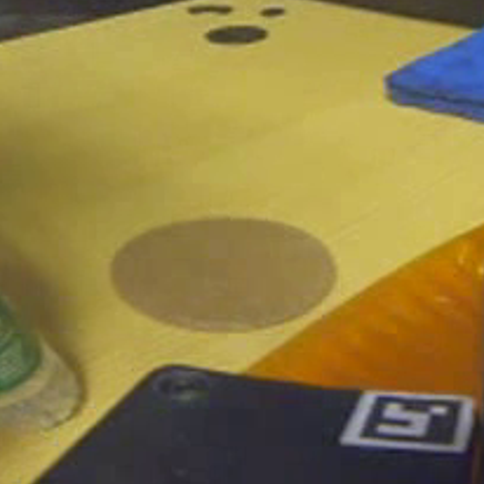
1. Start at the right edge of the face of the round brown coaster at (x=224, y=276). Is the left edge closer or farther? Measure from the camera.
farther
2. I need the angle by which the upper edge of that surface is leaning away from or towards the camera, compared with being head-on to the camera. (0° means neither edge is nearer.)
away by 54°
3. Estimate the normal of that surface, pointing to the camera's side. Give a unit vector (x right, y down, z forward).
[-0.15, -0.83, -0.54]
